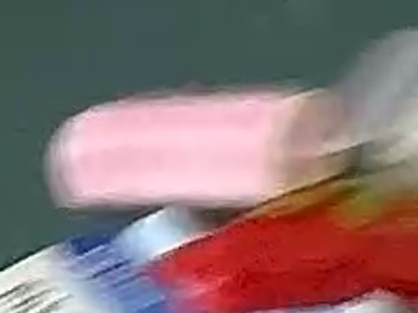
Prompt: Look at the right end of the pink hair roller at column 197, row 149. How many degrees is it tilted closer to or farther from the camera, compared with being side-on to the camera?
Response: closer by 41 deg

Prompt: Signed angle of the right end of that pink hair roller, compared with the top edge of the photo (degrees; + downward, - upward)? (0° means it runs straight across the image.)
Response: -6

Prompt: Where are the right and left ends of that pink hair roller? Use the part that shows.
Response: column 348, row 135 and column 47, row 167

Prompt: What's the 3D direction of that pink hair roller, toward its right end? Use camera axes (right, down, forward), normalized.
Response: [0.77, -0.06, -0.64]

